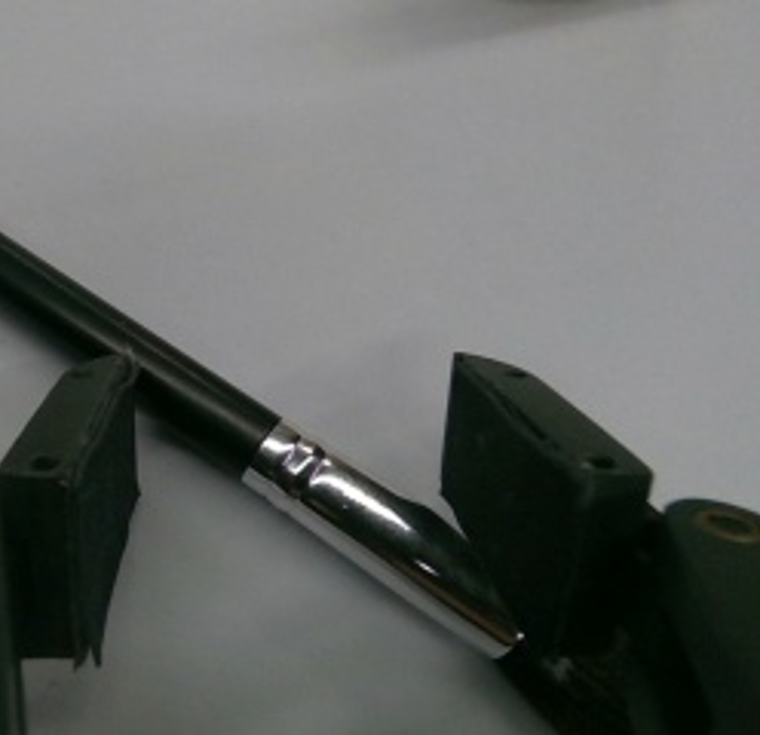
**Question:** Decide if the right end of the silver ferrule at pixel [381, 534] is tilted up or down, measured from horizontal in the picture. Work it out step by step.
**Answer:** Ends: right [520, 636]; left [261, 444]
Result: down

